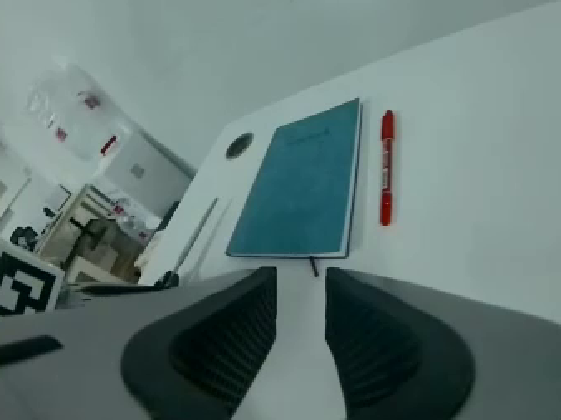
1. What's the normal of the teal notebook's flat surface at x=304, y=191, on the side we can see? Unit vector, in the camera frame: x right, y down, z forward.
(-0.60, -0.50, -0.63)
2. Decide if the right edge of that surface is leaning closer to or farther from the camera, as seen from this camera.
closer
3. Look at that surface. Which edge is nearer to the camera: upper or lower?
lower
